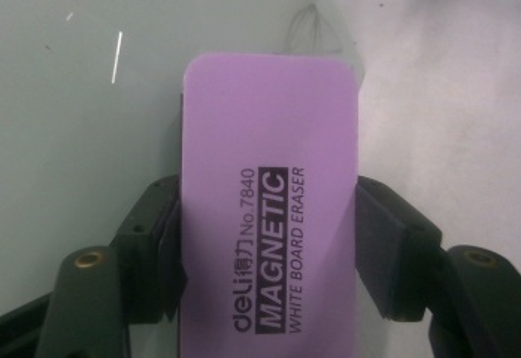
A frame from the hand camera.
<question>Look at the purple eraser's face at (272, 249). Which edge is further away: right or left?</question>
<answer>The right edge</answer>
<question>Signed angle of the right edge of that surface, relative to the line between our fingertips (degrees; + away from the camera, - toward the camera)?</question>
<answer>5</answer>
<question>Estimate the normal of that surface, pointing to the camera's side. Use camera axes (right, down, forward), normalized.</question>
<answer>(0.17, -0.09, -0.98)</answer>
